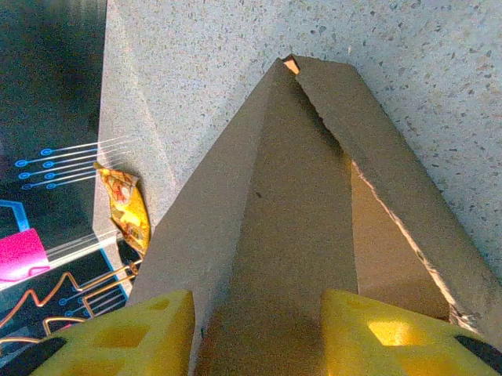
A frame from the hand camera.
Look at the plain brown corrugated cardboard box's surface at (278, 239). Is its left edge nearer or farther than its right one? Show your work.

Normal (right, down, forward): (0.51, -0.45, -0.73)
Result: nearer

